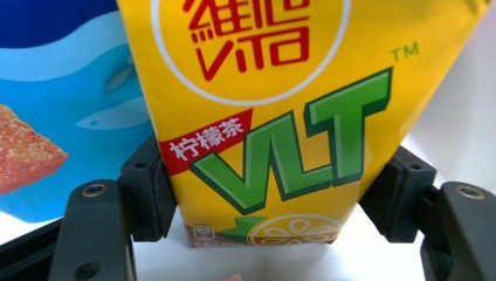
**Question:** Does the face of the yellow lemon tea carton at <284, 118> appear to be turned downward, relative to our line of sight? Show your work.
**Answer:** Normal (right, down, forward): x=0.02, y=0.65, z=-0.76
Result: Yes

